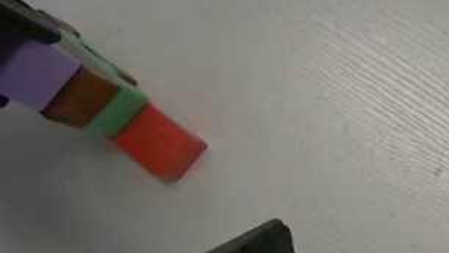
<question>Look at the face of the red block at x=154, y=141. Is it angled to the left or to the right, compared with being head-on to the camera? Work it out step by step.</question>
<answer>Normal (right, down, forward): x=-0.30, y=-0.14, z=-0.94
Result: Left.</answer>
